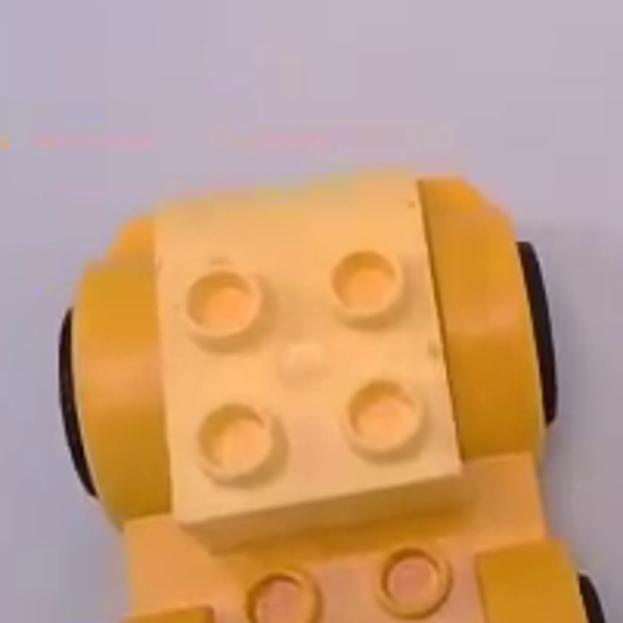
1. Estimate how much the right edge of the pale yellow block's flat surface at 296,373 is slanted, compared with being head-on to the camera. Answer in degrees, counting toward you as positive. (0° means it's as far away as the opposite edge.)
8
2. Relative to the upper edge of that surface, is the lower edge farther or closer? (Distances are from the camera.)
Closer
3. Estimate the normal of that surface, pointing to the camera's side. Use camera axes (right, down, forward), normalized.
[-0.11, -0.31, -0.94]
